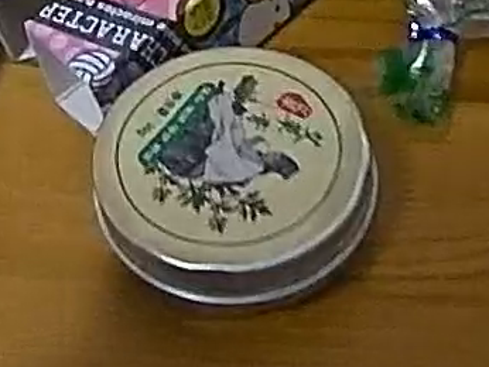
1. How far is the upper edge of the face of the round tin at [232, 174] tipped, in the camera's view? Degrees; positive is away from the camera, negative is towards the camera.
34
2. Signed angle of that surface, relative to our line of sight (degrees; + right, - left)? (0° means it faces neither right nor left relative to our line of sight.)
-5
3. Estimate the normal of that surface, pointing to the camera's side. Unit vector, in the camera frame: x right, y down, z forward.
(-0.07, -0.55, -0.83)
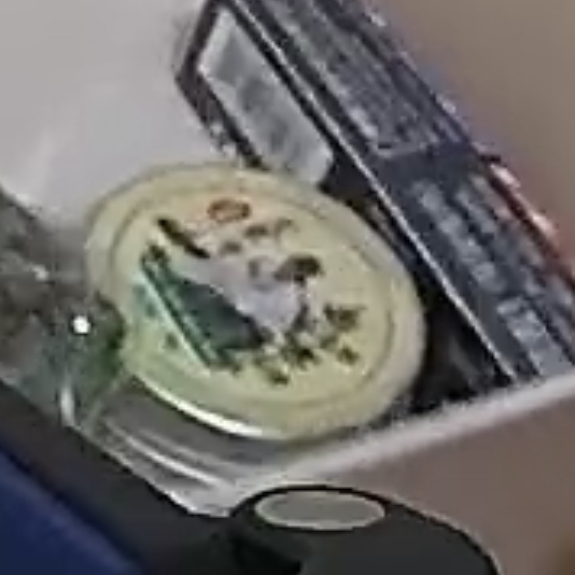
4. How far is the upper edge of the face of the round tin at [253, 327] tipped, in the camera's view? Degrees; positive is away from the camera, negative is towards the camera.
45
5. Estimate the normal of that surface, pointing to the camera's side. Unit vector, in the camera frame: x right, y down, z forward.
(0.31, -0.68, -0.66)
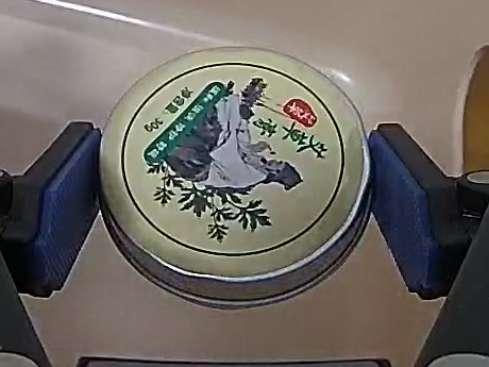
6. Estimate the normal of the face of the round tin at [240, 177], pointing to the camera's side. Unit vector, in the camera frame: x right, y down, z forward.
(0.03, -0.30, -0.95)
